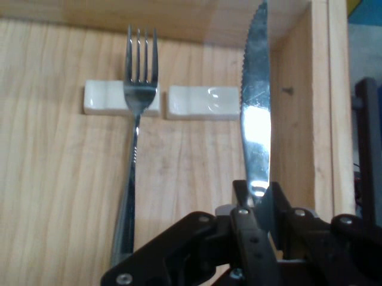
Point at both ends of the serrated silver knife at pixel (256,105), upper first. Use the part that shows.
(256,1) and (257,204)
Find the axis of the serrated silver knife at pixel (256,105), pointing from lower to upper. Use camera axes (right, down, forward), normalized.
(0.01, -1.00, 0.09)
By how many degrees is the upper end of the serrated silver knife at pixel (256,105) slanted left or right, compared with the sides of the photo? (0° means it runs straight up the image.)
0 degrees
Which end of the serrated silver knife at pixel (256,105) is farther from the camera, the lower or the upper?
upper
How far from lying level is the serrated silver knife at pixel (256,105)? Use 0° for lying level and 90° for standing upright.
11 degrees
